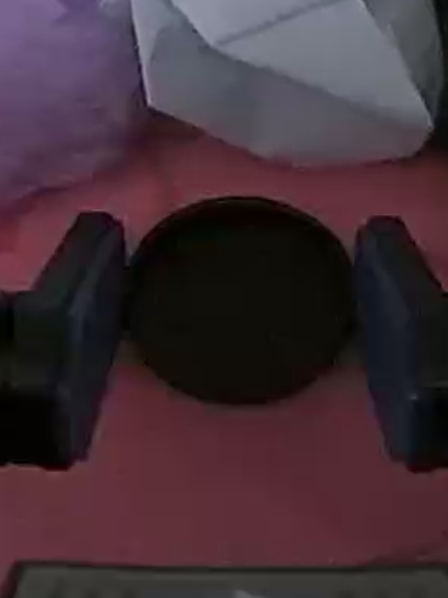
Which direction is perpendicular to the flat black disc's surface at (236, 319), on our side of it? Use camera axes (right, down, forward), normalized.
[0.00, -0.18, -0.98]
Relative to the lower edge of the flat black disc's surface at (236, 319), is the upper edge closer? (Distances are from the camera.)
nope
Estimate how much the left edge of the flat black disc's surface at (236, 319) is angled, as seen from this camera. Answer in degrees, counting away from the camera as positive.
0
